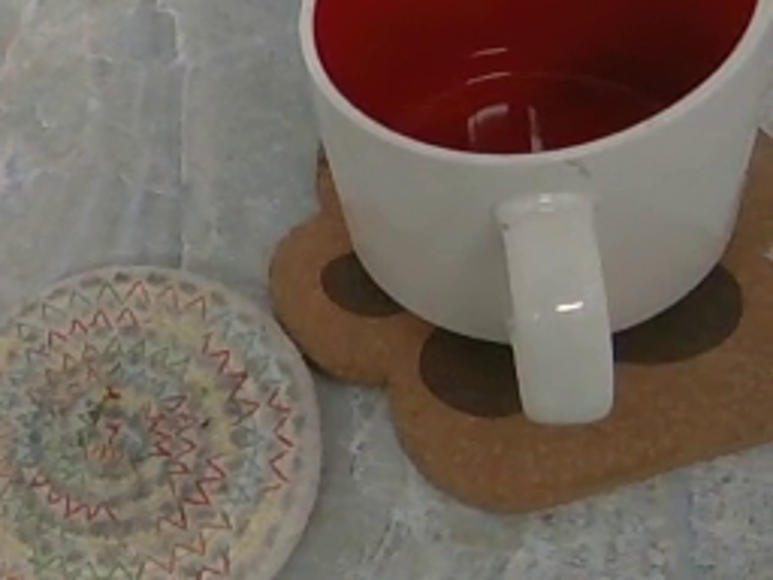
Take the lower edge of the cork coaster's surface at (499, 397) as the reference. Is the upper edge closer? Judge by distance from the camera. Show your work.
Normal (right, down, forward): x=-0.09, y=-0.50, z=-0.86
Result: Nope

